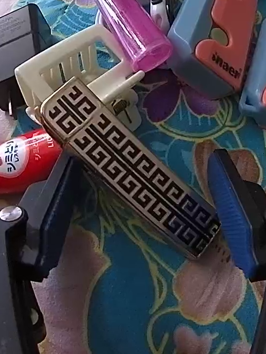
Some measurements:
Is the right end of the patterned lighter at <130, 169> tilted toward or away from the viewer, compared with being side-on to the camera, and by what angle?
away by 6 degrees
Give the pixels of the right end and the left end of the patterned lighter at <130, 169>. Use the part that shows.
<211, 242> and <54, 91>
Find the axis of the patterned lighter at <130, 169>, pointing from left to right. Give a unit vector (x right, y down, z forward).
(0.71, 0.69, 0.11)
